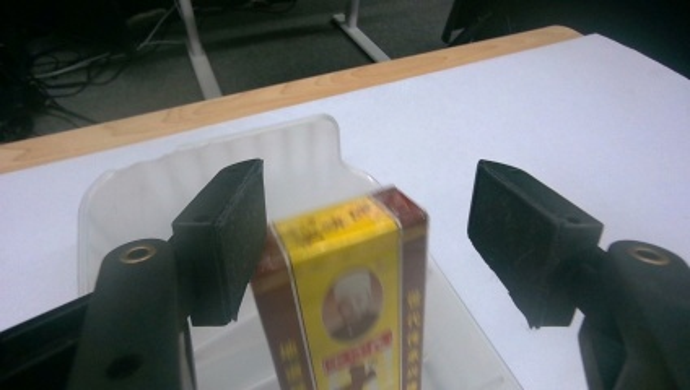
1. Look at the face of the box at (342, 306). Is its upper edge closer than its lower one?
yep
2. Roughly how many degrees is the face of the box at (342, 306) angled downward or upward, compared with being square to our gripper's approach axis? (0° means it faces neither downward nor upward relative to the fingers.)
downward by 5°
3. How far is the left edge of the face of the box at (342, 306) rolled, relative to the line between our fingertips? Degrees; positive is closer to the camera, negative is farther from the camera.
22
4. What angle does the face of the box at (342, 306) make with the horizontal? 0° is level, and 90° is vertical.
63°
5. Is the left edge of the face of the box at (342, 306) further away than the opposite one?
nope
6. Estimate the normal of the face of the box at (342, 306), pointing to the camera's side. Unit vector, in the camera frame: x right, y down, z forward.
(0.38, 0.37, -0.85)
